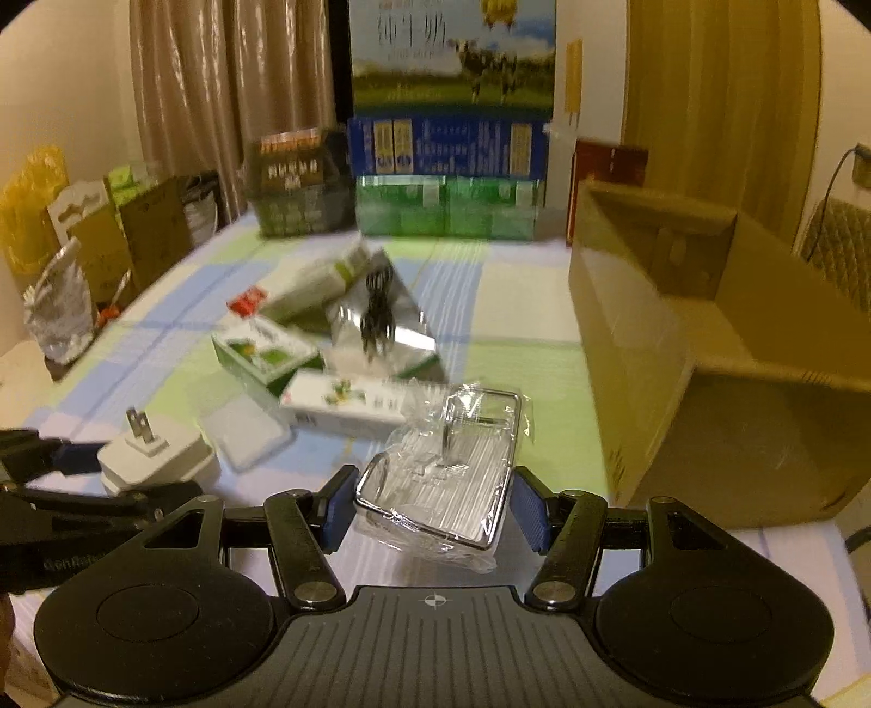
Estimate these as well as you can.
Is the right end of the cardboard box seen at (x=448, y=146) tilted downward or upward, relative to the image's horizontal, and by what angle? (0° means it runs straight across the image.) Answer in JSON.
{"direction": "down", "degrees": 2}

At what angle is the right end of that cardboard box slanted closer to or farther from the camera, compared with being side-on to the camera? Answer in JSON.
{"direction": "closer", "degrees": 7}

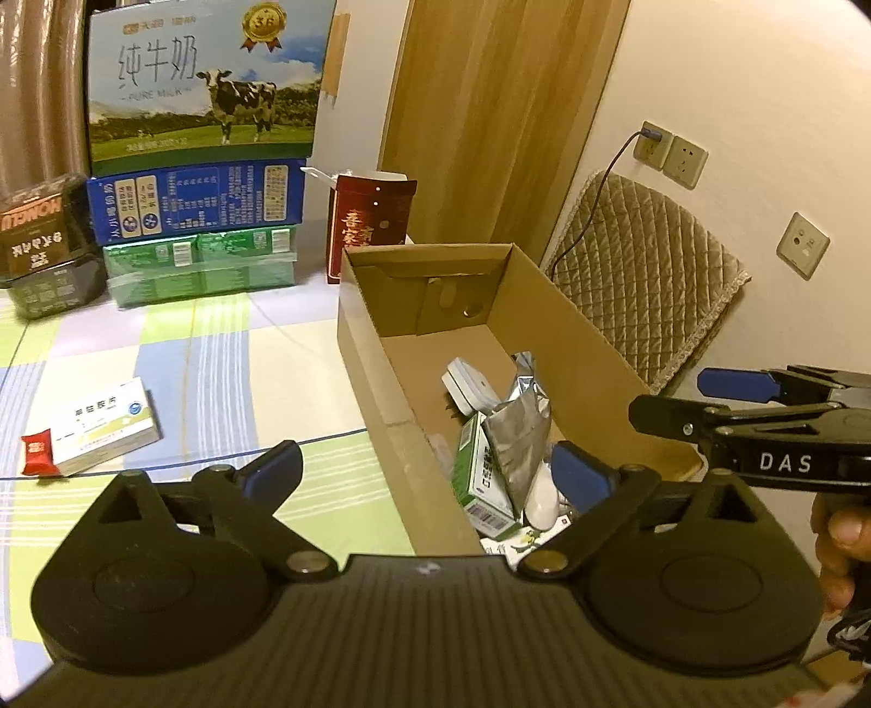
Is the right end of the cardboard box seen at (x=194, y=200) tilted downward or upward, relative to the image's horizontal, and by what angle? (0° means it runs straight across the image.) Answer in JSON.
{"direction": "up", "degrees": 7}

